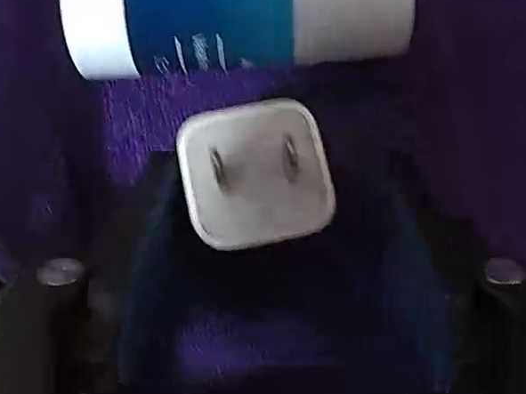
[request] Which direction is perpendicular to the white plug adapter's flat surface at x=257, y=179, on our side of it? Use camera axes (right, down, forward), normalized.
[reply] [0.03, -0.04, -1.00]
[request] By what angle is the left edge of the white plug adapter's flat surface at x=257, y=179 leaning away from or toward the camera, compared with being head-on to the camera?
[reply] toward by 1°
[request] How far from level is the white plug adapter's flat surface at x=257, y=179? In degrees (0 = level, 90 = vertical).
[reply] 4°
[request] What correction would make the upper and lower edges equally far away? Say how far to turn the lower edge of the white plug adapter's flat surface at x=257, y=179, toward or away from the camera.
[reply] turn it away from the camera by 4°
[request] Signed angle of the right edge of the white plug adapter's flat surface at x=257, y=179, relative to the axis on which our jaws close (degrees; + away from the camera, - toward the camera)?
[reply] 3
